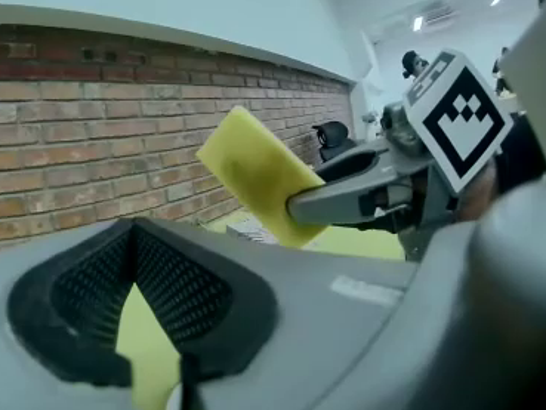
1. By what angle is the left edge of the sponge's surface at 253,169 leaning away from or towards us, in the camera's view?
0°.
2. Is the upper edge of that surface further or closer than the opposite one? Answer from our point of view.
Closer.
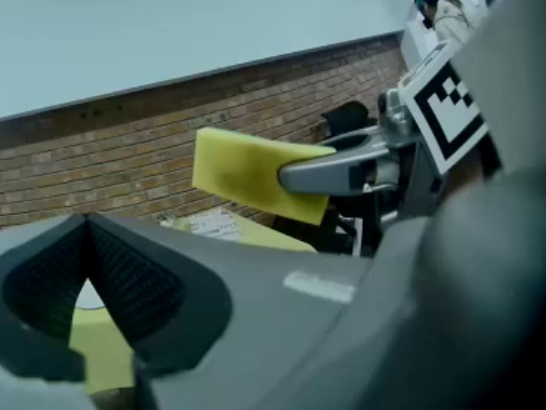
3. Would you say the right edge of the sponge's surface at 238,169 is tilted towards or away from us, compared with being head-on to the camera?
Towards us.
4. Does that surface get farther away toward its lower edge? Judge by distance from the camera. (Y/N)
Y
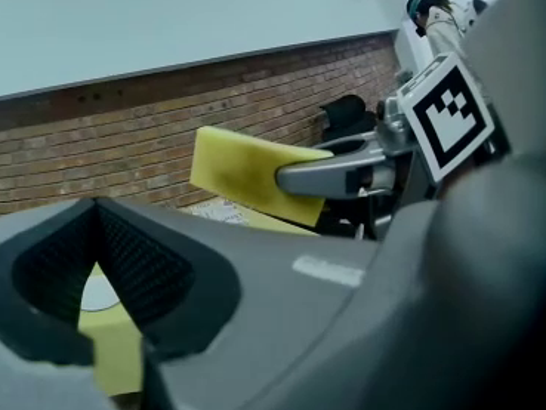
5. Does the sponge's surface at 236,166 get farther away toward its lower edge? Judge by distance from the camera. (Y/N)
Y
